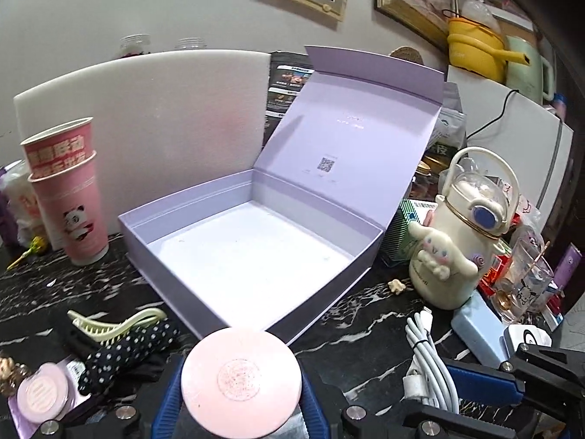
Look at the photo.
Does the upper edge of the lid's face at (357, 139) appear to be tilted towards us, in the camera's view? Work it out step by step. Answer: Normal (right, down, forward): [-0.39, -0.32, -0.86]
Result: nope
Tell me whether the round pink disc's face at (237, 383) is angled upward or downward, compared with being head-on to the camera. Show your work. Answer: Normal (right, down, forward): [0.14, -0.79, -0.60]
Result: up
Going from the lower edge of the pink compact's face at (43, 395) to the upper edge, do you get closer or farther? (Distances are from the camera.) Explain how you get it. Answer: Normal (right, down, forward): [0.17, -0.85, -0.50]
Result: farther
